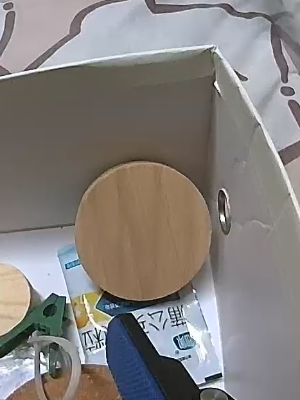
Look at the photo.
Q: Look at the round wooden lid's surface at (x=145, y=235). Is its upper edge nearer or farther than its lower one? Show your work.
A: Normal (right, down, forward): [0.02, 0.10, -0.99]
Result: nearer
